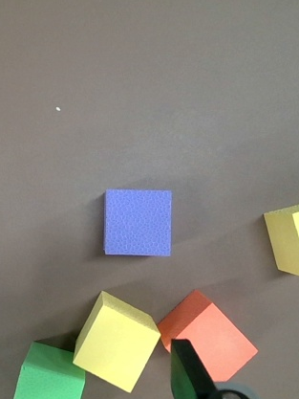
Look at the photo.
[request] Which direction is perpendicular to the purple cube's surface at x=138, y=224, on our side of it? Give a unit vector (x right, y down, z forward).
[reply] [0.14, -0.04, -0.99]
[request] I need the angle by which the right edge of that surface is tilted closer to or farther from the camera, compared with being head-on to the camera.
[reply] farther from the camera by 6 degrees
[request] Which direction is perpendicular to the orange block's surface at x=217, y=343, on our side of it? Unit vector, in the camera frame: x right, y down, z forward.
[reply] [0.11, -0.02, -0.99]
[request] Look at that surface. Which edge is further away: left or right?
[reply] the right edge
